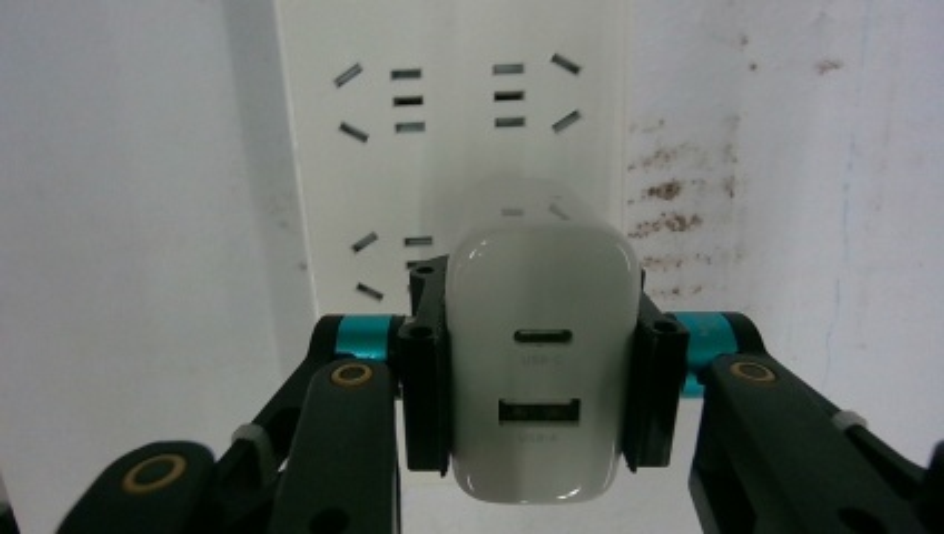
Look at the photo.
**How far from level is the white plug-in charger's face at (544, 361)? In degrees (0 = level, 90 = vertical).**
2°

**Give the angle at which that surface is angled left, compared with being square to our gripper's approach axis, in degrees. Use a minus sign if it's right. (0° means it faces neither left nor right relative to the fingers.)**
1

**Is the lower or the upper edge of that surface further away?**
lower

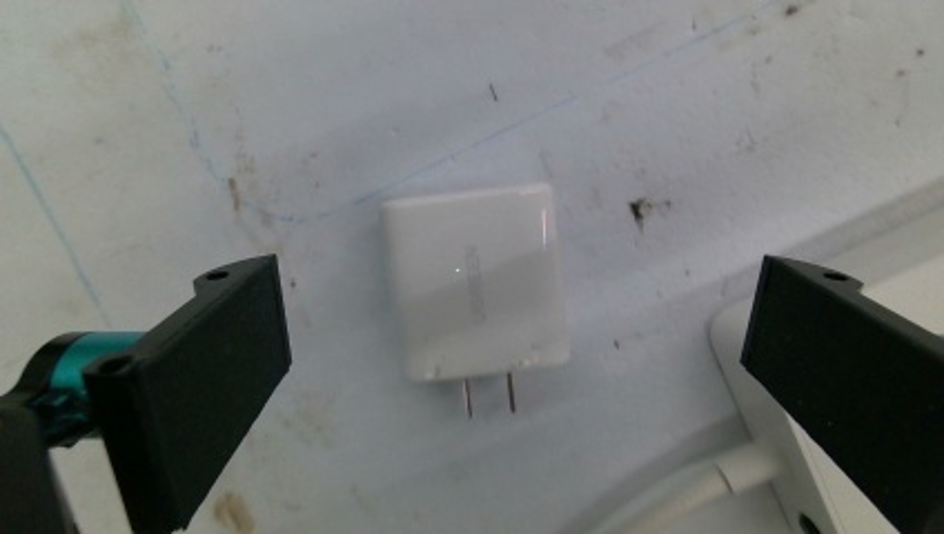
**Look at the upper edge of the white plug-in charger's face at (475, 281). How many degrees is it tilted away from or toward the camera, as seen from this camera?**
4° toward

